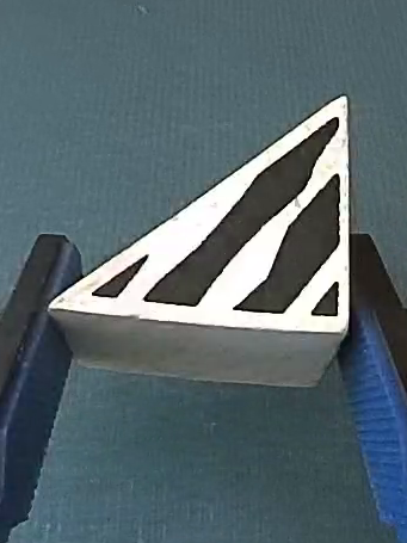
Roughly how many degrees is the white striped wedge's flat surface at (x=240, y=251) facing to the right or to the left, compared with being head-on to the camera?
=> 2° to the right
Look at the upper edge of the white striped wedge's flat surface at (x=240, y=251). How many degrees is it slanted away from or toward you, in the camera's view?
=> 28° away from me
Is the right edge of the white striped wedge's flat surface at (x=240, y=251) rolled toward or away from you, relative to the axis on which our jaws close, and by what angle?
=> 0°
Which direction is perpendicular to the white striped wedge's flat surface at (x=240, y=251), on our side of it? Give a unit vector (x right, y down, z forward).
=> x=0.00, y=-0.44, z=-0.90
